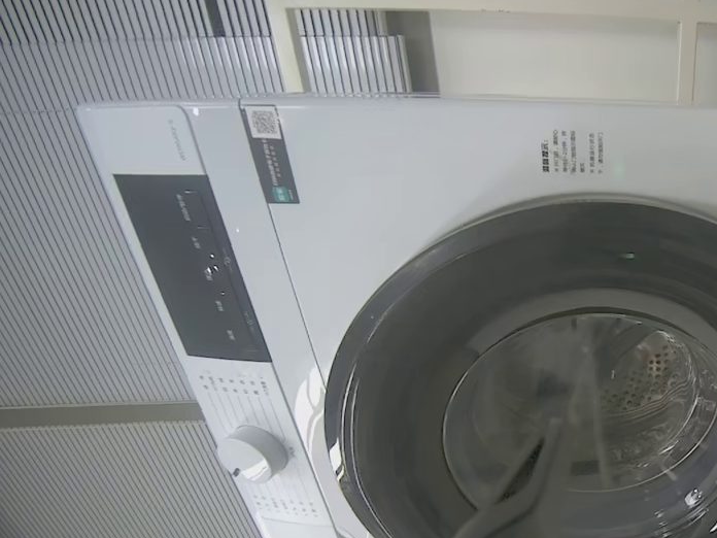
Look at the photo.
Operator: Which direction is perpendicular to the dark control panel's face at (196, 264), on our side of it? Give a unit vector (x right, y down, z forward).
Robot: x=-0.43, y=0.35, z=-0.83
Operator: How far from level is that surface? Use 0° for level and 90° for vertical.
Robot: 84 degrees
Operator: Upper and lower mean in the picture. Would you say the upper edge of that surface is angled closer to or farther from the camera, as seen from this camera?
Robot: Closer
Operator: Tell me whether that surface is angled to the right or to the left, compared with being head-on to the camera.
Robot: Left
